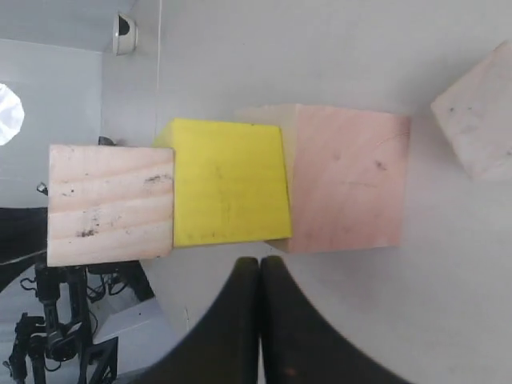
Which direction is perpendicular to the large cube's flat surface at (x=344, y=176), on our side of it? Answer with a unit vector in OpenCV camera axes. [0.46, 0.15, -0.88]
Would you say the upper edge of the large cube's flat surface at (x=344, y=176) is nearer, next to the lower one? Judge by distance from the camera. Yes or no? yes
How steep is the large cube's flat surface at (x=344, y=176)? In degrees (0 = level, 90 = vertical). 89°
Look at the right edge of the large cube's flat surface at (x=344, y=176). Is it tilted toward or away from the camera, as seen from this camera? away from the camera
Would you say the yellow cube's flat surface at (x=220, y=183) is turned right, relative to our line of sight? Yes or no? yes
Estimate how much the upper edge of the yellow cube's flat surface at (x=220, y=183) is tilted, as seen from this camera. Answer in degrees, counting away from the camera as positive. -4
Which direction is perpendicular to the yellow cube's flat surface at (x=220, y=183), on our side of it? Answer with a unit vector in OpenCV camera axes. [0.42, 0.08, -0.90]
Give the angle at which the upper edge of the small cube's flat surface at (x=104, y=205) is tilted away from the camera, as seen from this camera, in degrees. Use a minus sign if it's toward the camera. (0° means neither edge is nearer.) -12
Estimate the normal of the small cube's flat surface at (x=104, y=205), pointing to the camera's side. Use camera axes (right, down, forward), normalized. [0.44, 0.17, -0.88]
